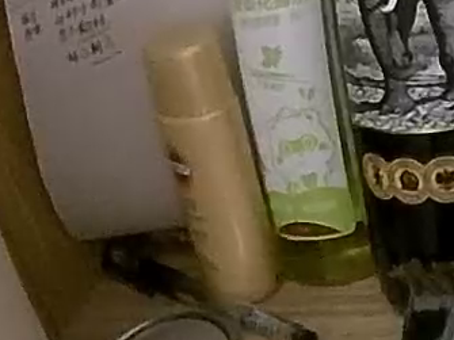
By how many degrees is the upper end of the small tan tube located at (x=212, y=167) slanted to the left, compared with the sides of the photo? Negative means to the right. 12
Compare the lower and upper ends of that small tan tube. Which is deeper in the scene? the lower end
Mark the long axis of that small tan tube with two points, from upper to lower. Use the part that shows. (x=187, y=25) and (x=248, y=307)
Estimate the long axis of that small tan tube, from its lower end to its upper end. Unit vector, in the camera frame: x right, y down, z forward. [-0.25, -0.89, -0.39]
